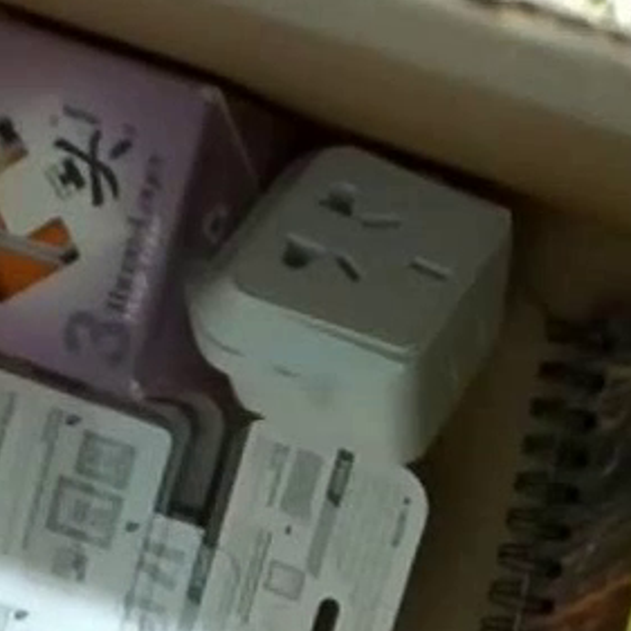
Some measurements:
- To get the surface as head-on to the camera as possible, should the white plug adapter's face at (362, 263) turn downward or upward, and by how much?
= turn it 41 degrees down
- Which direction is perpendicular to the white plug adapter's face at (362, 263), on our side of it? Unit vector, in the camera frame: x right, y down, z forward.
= x=0.00, y=-0.64, z=-0.77
